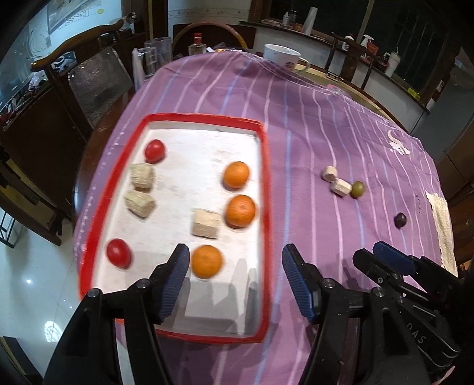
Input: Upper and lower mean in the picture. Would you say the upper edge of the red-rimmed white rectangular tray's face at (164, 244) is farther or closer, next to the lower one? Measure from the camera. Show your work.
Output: Normal (right, down, forward): (0.11, -0.51, -0.85)
Result: farther
